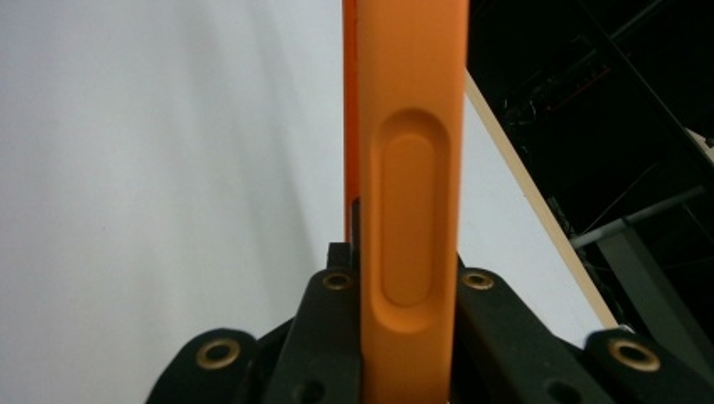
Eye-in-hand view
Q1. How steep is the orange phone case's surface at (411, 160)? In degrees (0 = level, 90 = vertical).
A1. 61 degrees.

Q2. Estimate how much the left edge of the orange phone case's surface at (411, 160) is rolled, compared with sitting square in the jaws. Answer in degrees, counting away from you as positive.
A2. 1

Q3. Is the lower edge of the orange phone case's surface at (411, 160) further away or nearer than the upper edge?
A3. Further away.

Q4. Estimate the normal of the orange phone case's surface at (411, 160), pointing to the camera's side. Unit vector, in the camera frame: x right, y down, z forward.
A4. [-0.01, 0.30, -0.96]

